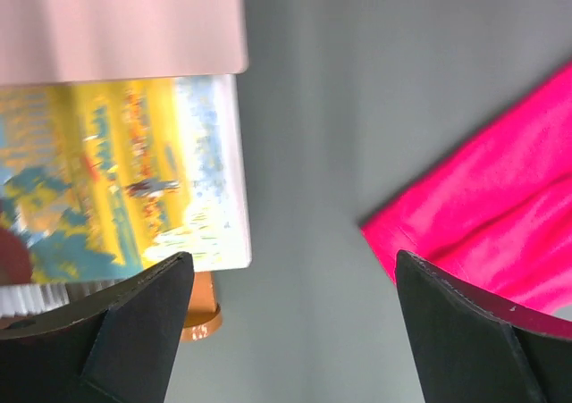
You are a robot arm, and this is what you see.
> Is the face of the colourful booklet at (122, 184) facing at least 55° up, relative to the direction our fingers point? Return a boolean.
False
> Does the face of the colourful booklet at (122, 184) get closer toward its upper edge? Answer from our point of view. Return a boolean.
True
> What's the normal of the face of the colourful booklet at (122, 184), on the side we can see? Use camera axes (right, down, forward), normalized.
[-0.01, 0.21, -0.98]
